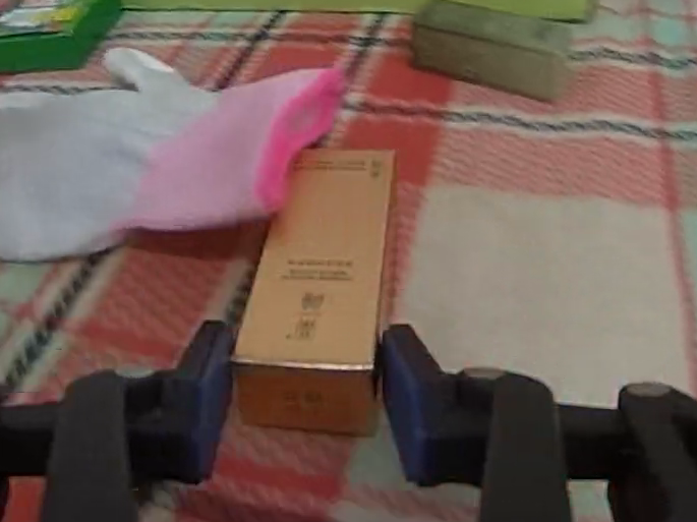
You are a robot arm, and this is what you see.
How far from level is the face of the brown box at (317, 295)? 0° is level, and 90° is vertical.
4 degrees
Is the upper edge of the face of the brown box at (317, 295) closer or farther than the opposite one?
farther
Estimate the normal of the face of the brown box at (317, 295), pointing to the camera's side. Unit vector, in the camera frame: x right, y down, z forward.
[-0.04, -0.76, -0.65]
